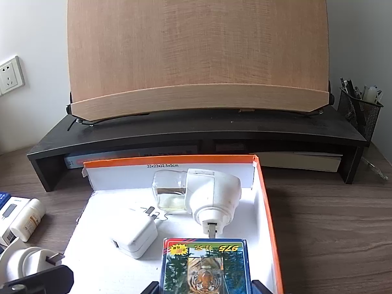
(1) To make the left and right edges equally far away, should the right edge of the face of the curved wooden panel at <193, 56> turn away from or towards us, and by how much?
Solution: Turn it 5° away from us.
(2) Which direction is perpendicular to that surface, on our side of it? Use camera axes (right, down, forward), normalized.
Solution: [-0.07, 0.24, -0.97]
